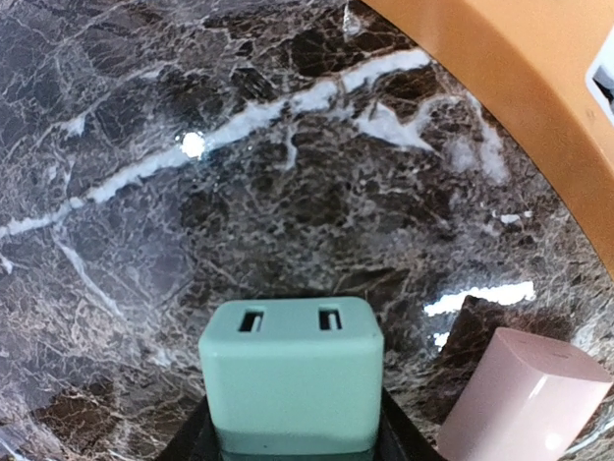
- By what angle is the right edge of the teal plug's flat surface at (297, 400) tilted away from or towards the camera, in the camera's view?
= 2 deg towards the camera
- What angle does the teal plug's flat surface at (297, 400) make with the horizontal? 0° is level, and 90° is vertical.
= 6 deg
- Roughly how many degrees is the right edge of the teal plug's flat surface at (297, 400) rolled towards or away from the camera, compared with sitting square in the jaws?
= 2 deg towards the camera
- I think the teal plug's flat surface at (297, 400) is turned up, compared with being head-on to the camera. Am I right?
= No
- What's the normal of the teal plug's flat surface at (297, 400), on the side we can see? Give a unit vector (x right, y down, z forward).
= (0.01, 0.14, -0.99)
